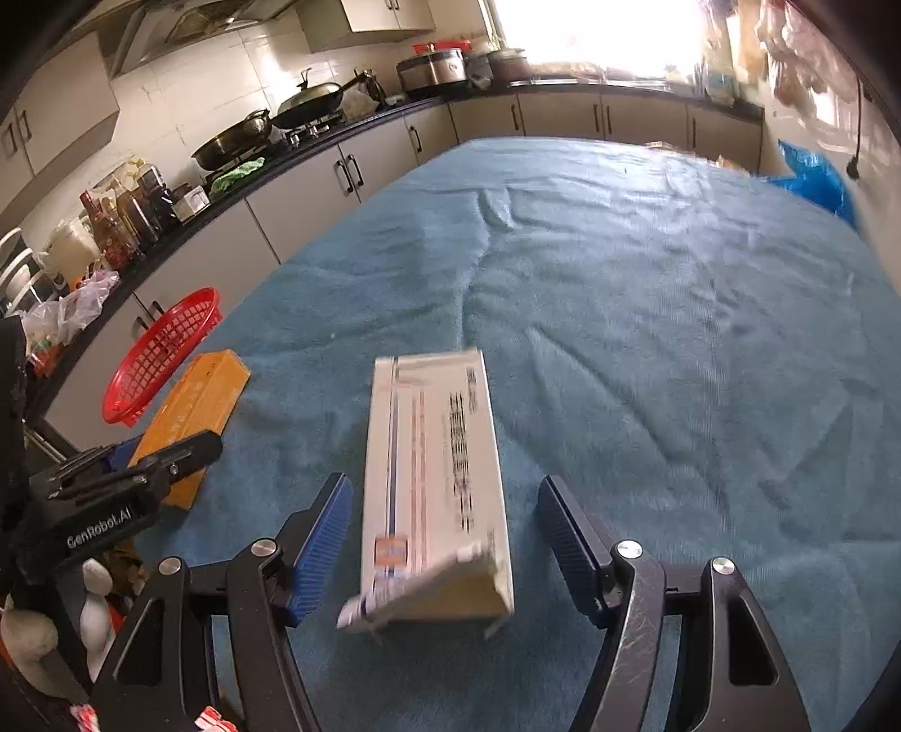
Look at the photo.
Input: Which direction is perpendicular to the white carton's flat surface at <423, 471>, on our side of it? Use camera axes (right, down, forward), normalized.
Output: [-0.17, -0.66, -0.73]
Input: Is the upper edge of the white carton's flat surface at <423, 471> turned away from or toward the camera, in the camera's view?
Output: away from the camera
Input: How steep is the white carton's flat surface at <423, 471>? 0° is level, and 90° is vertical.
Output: 2°
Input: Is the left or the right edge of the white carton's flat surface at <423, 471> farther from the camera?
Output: the left edge
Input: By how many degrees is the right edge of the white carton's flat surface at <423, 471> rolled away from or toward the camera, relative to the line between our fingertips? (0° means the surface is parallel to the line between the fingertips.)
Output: 11° toward the camera
